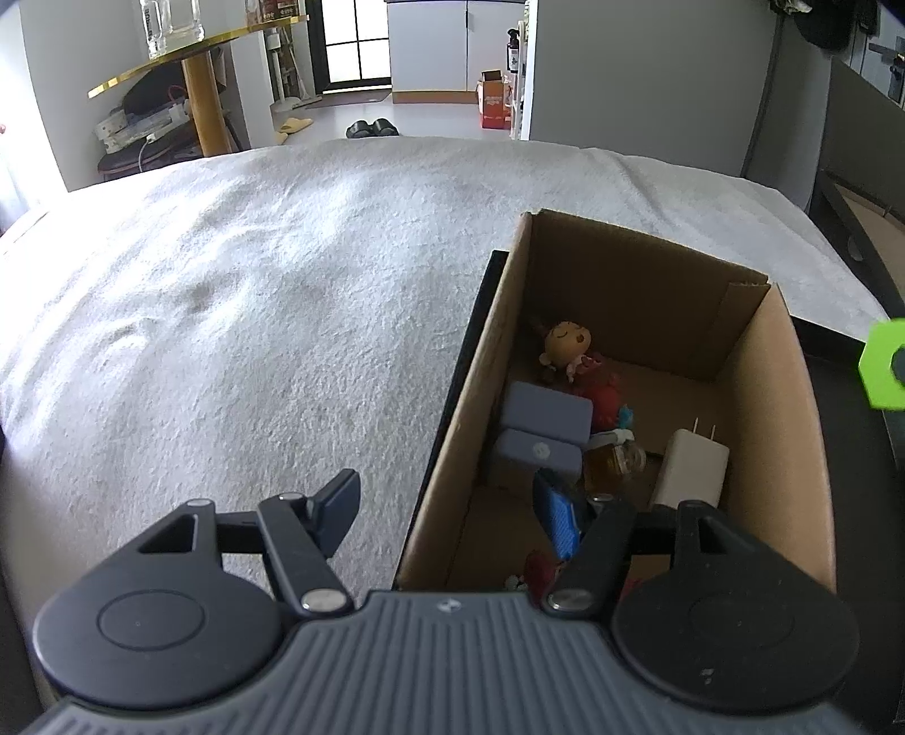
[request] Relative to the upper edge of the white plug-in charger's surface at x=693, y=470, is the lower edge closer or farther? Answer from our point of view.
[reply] closer
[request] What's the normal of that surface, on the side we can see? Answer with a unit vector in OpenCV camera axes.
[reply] [-0.17, -0.53, -0.83]
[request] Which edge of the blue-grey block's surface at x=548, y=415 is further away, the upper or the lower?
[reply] upper
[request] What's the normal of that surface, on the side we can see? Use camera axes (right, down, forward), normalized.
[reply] [0.03, -0.59, -0.81]
